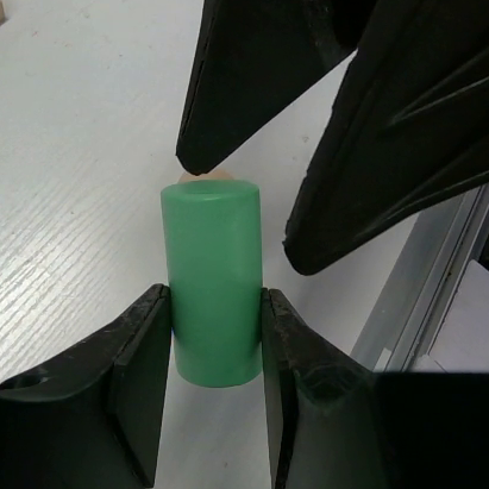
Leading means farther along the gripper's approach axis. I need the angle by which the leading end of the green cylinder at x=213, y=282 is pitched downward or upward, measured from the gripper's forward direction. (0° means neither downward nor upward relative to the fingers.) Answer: 55 degrees up
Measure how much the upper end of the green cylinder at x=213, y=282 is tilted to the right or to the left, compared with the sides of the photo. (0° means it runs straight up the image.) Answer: 3 degrees left
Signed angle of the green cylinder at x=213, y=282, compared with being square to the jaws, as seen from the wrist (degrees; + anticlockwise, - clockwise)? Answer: 3
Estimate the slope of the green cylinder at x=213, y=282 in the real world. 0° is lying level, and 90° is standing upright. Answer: 32 degrees
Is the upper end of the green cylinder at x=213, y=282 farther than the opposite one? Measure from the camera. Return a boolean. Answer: false
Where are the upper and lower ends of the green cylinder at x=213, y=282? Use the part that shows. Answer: x=207, y=180 and x=219, y=387
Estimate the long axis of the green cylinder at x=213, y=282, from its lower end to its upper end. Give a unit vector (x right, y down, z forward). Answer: x=-0.04, y=-0.96, z=-0.27
